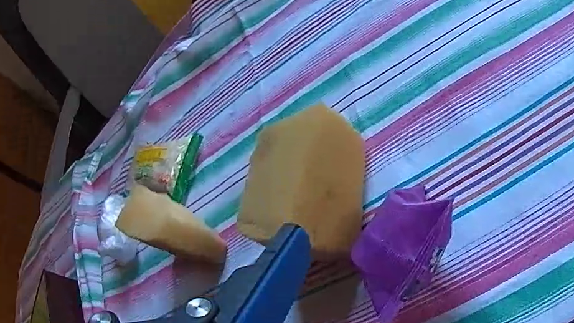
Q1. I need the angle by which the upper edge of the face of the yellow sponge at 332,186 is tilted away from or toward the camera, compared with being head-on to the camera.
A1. 15° away from the camera.

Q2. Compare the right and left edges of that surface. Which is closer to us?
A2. The left edge.

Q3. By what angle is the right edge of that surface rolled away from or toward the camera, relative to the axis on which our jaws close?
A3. 58° away from the camera.

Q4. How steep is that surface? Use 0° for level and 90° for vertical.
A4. 77°.

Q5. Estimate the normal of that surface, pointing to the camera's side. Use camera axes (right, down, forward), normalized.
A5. [0.60, -0.22, -0.77]

